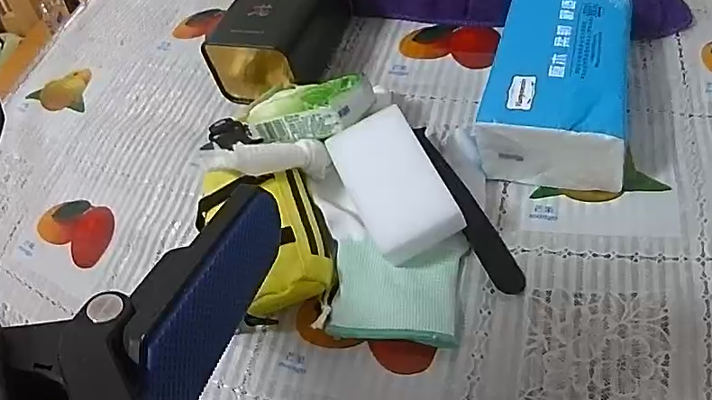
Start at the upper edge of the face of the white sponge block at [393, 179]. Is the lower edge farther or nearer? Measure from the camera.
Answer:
nearer
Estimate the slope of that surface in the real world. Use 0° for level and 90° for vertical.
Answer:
15 deg
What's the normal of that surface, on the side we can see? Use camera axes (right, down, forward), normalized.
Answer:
[-0.30, -0.32, -0.90]
